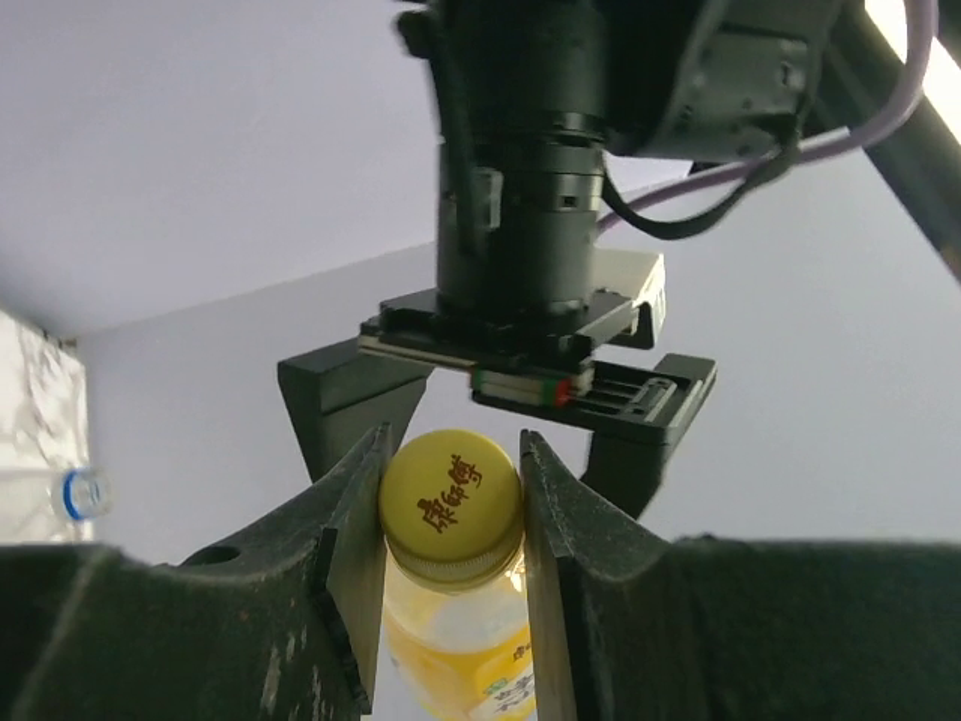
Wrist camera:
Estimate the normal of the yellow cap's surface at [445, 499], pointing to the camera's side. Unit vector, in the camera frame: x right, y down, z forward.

x=0.03, y=-0.45, z=-0.89

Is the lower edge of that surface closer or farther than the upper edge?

Closer

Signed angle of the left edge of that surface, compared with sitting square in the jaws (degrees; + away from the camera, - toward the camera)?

-3

